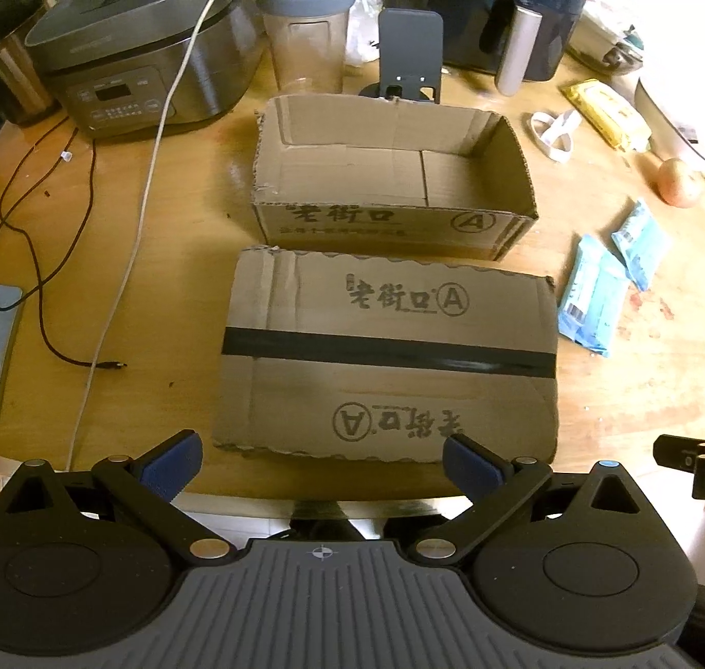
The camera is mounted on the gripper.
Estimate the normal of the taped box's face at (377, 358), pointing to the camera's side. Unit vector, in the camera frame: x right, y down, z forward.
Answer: x=0.07, y=-0.25, z=-0.96
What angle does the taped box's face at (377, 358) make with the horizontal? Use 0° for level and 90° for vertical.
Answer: 0°
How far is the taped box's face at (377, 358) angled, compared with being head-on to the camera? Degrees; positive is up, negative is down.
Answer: 11
